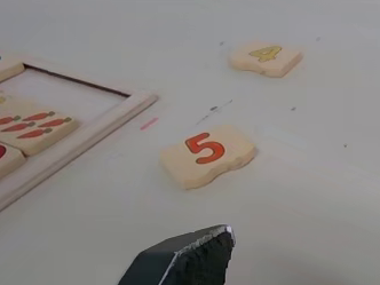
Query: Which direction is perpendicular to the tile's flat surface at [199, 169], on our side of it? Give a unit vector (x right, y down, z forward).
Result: [-0.21, -0.79, -0.57]
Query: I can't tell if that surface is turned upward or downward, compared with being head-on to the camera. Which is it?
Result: Up
